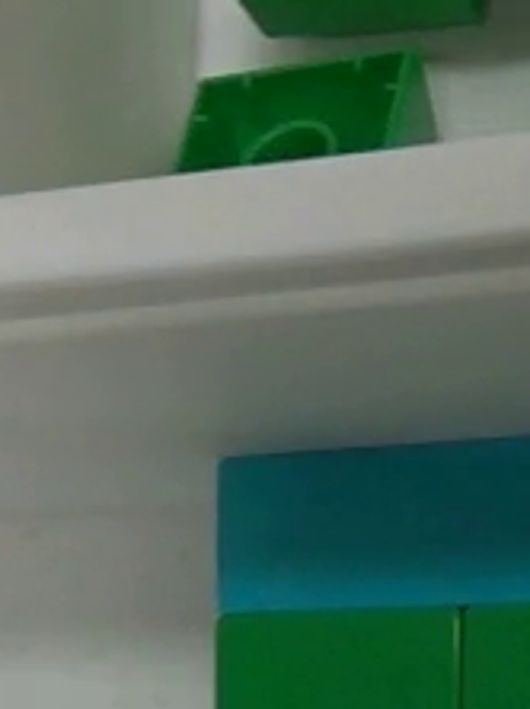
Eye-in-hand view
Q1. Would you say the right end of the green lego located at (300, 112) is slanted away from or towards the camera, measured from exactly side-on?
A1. Towards the camera

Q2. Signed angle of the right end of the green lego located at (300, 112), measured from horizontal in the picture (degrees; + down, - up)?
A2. -7

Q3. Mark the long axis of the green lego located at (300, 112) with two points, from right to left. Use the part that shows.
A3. (429, 96) and (168, 130)

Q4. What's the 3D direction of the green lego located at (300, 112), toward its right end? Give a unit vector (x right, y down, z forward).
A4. (0.89, -0.08, -0.44)

